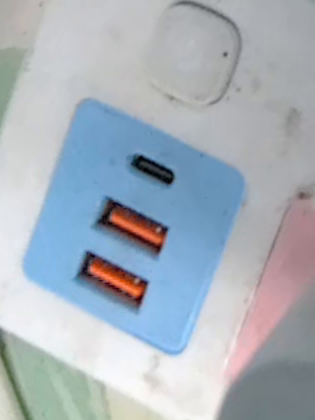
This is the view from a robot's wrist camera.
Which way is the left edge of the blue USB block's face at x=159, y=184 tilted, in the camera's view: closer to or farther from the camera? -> Farther from the camera
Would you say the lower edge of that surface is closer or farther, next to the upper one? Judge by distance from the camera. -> Farther
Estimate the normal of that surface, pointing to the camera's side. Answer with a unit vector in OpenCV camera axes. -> x=-0.40, y=0.20, z=-0.89
